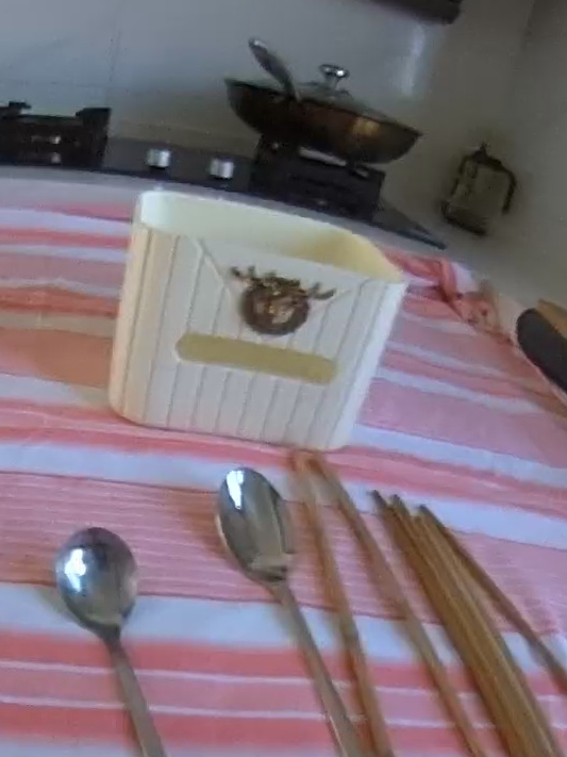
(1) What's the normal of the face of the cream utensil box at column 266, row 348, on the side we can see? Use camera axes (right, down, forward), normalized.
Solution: x=0.15, y=0.47, z=-0.87
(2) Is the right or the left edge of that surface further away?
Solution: right
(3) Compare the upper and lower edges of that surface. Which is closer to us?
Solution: upper
